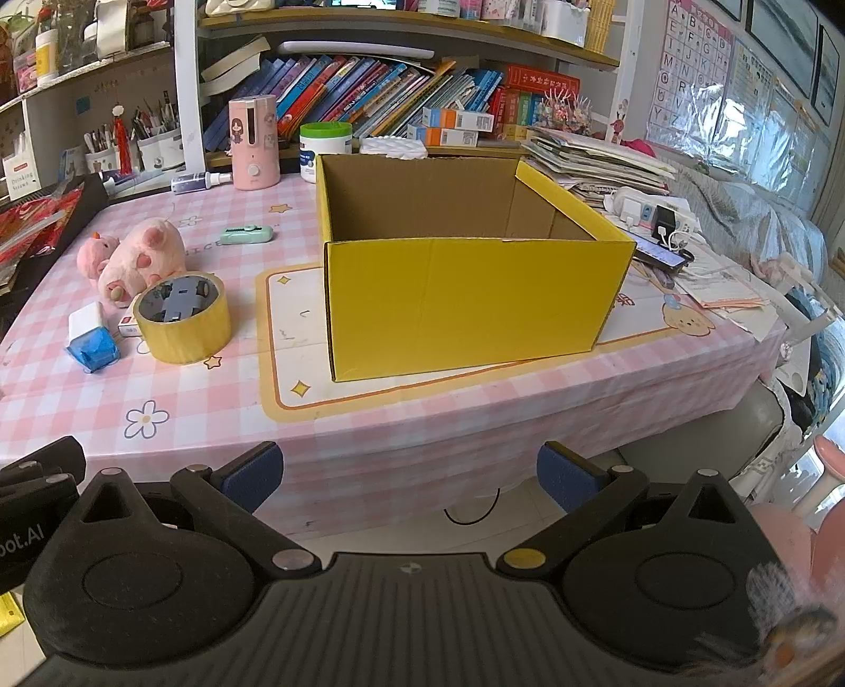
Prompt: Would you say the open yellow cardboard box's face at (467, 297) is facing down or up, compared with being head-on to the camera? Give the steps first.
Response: Normal (right, down, forward): x=0.25, y=0.66, z=-0.71
Result: Down.

